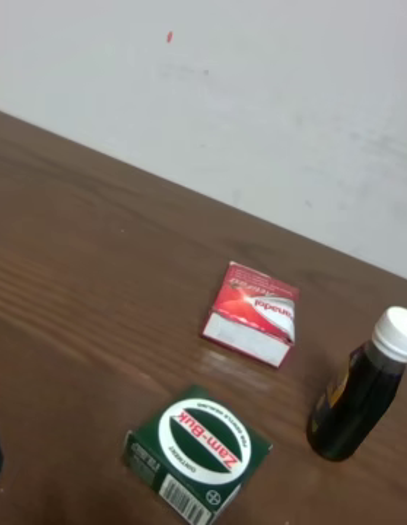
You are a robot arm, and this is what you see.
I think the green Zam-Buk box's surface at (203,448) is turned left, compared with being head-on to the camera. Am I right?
No

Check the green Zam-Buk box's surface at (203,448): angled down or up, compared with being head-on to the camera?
Up

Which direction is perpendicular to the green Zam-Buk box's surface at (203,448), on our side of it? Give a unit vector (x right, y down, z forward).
(0.30, -0.80, -0.52)

